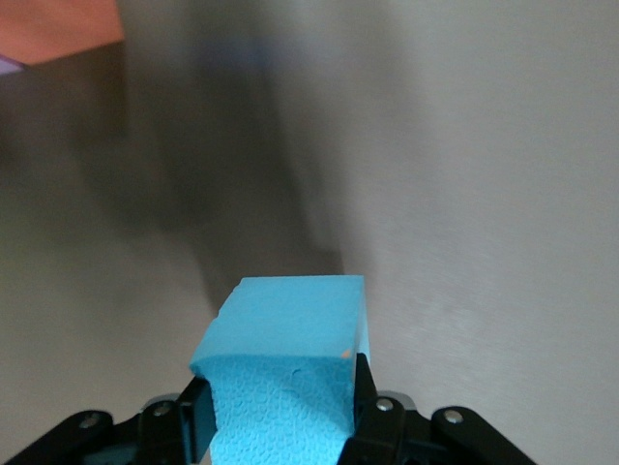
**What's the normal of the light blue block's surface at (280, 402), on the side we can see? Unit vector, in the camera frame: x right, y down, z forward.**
x=-0.16, y=0.15, z=-0.98

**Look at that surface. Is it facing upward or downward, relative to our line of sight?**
down

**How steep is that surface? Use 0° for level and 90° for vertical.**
4°

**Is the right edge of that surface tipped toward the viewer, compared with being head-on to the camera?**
yes

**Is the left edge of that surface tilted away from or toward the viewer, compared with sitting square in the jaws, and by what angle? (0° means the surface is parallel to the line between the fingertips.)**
away by 9°

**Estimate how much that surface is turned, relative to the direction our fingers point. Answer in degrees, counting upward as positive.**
-2

